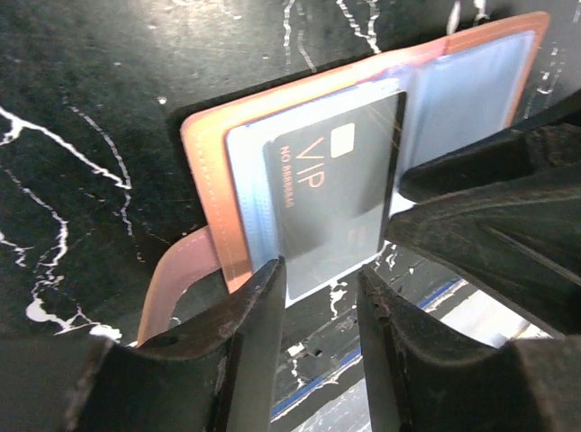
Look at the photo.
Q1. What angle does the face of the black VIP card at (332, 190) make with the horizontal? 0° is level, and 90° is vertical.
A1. 2 deg

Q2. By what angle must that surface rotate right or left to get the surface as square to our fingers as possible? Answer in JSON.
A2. {"turn": "left", "degrees": 34}

